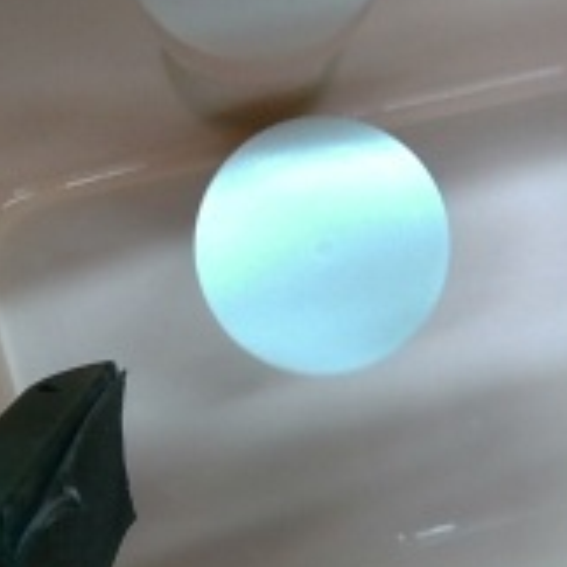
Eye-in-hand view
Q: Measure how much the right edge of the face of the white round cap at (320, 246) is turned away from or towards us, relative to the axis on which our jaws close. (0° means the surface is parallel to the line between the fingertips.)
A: Away from us by 3 degrees
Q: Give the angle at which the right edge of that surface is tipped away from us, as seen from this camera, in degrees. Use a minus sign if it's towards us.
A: 5
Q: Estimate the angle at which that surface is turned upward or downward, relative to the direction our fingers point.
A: Upward by 5 degrees
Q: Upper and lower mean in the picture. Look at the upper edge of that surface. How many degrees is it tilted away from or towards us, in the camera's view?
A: Towards us by 4 degrees
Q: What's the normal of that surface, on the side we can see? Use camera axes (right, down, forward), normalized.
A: x=0.04, y=0.11, z=-0.99
